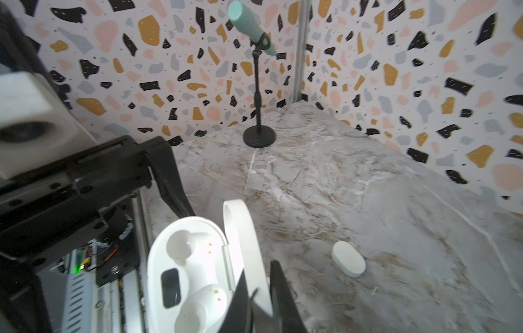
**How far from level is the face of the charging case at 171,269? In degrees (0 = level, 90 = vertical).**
29 degrees

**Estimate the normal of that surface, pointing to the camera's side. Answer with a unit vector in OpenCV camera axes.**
(0.28, -0.39, -0.87)

